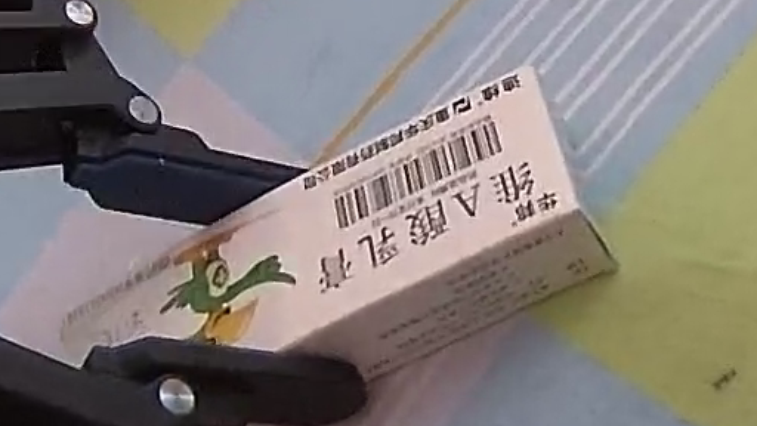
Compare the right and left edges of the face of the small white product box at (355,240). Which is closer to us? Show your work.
Normal (right, down, forward): (-0.43, -0.44, -0.79)
Result: Right.
